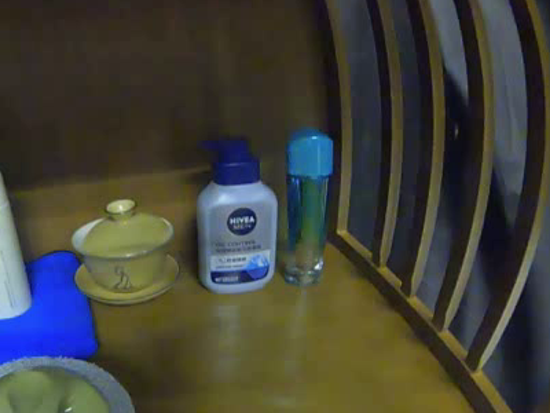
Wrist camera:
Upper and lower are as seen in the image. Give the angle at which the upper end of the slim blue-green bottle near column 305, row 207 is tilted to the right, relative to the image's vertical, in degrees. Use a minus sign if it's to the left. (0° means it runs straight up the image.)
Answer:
4
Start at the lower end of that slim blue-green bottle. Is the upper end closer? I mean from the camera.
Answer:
yes
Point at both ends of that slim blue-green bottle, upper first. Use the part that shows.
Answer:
column 308, row 128 and column 296, row 285
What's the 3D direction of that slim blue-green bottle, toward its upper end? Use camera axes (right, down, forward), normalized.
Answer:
(0.05, -0.91, -0.40)
